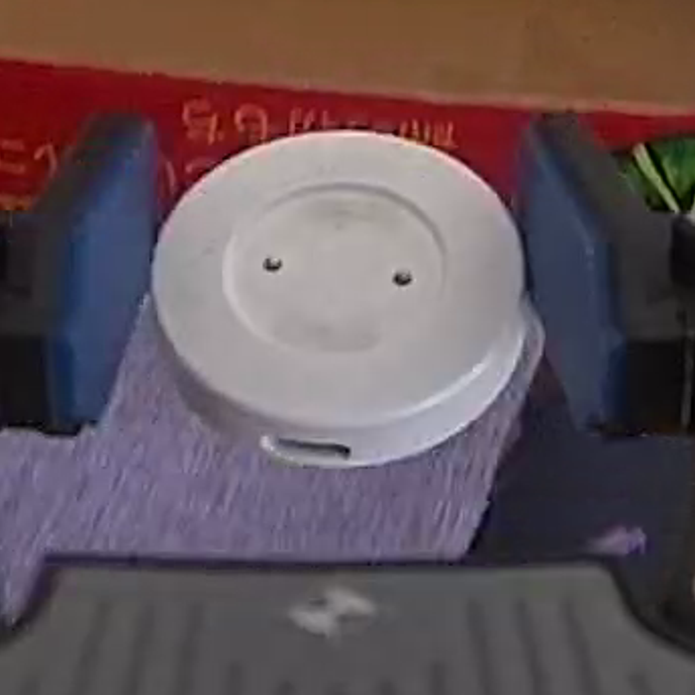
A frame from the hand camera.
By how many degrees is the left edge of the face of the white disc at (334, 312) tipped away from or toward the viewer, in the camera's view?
6° away
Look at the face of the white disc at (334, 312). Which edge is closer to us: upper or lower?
lower
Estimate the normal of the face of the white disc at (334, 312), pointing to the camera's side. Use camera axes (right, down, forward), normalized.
[-0.08, -0.39, -0.92]
